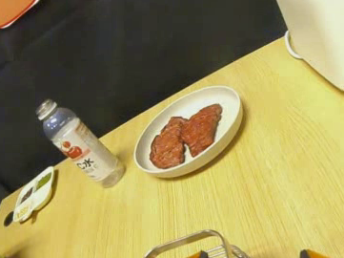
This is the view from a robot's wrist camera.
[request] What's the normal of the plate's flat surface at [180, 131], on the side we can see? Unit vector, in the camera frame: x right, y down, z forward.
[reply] [-0.57, -0.67, -0.48]
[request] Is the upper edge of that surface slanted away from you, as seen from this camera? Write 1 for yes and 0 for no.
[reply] 1
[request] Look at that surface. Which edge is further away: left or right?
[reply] The left edge.
